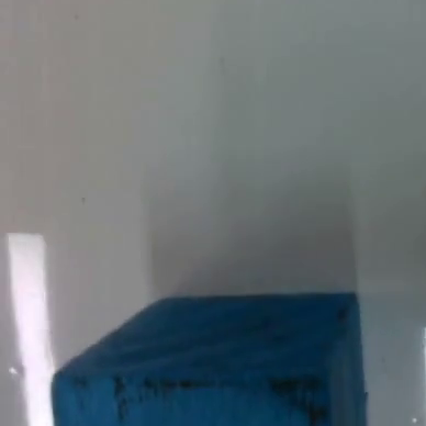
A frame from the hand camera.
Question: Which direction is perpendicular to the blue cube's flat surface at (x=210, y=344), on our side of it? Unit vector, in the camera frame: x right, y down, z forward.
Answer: (-0.07, -0.99, -0.13)

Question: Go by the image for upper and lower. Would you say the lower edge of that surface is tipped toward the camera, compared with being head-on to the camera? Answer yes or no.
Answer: Yes

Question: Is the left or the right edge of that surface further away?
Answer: Left

